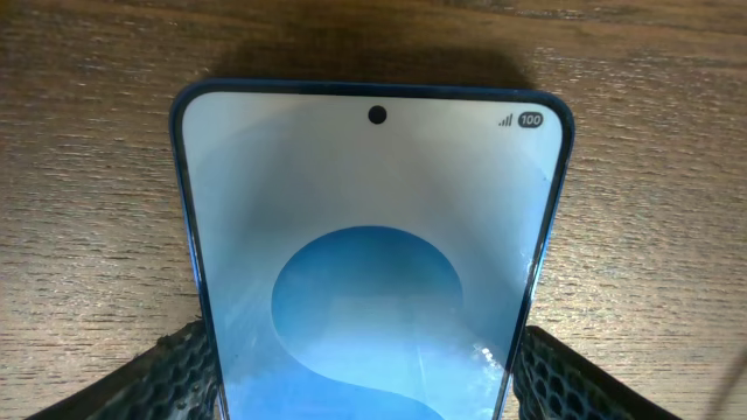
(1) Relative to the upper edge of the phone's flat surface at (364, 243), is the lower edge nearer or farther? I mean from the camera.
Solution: Farther.
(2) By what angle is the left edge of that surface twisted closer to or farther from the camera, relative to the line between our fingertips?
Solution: Closer by 2 degrees.
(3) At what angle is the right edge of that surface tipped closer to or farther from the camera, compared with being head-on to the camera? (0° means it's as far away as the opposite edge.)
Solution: Farther by 1 degree.
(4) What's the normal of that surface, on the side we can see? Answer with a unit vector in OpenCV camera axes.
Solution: (0.03, 0.38, -0.93)
